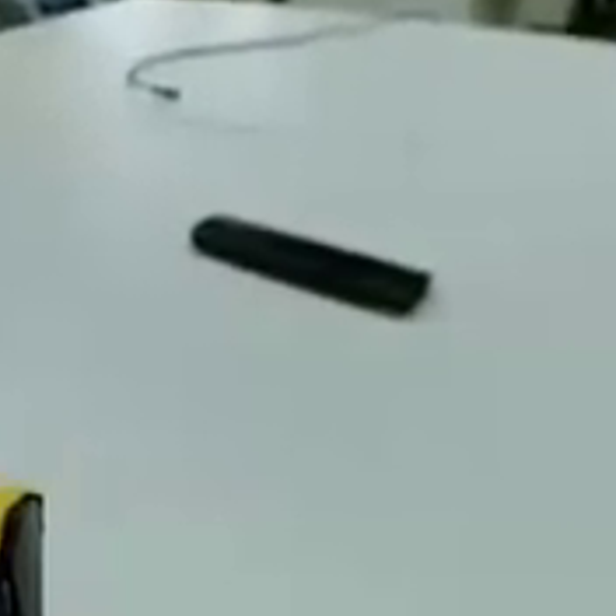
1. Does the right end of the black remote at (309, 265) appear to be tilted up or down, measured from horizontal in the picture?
down
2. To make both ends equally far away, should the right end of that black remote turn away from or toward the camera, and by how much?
turn it away from the camera by 29°
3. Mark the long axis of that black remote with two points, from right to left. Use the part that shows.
(425, 300) and (194, 227)
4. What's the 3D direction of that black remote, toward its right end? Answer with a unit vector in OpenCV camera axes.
[0.84, 0.29, -0.46]
